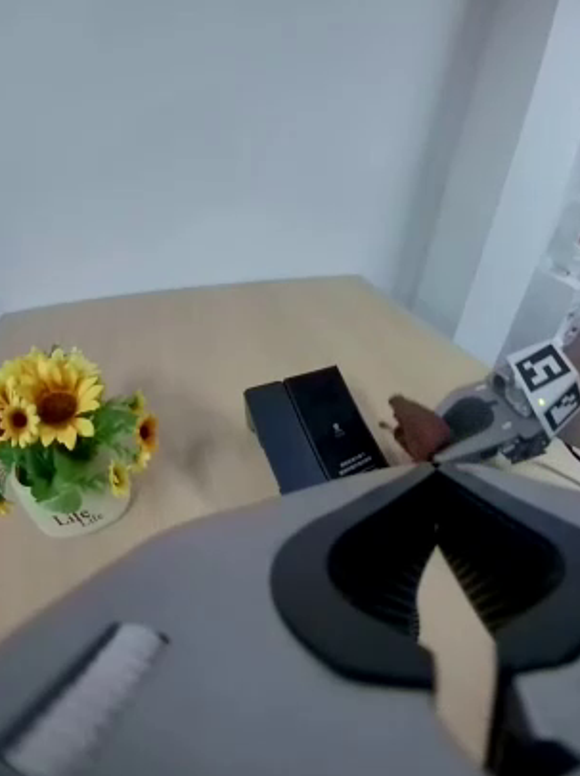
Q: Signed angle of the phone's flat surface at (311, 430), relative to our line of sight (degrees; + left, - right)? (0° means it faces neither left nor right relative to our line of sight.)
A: -7
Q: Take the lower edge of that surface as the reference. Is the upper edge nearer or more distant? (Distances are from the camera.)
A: more distant
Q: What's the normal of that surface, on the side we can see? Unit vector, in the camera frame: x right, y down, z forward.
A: x=0.07, y=-0.42, z=-0.90
